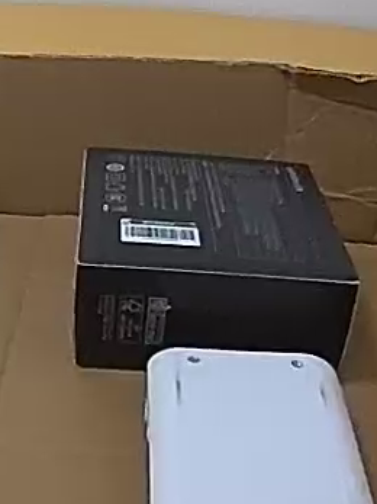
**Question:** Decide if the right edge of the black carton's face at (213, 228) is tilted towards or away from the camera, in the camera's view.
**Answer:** away

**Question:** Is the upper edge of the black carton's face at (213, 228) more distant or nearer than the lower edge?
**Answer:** more distant

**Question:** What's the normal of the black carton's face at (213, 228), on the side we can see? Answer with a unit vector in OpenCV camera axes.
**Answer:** [0.11, -0.86, -0.50]

